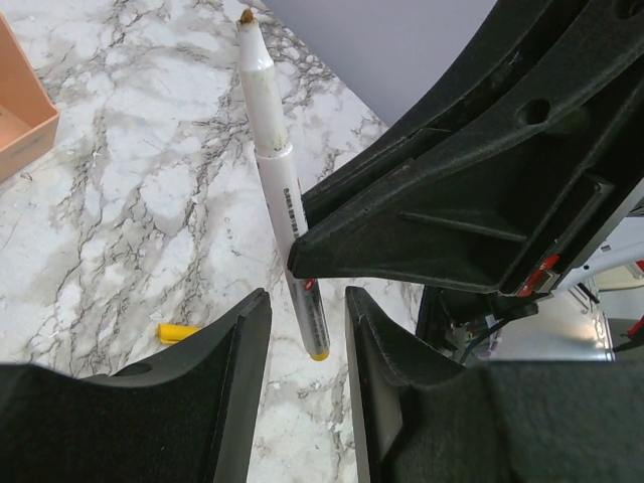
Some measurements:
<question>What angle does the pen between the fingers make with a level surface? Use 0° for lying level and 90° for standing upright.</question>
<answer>43°</answer>
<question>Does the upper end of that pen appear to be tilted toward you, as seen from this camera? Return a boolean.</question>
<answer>true</answer>
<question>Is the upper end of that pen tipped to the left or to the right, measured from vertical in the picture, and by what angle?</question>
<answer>to the left by 12°</answer>
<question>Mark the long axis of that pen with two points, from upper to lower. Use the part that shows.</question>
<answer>(242,10) and (319,360)</answer>
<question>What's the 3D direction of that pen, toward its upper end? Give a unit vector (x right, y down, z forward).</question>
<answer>(-0.12, -0.77, -0.63)</answer>
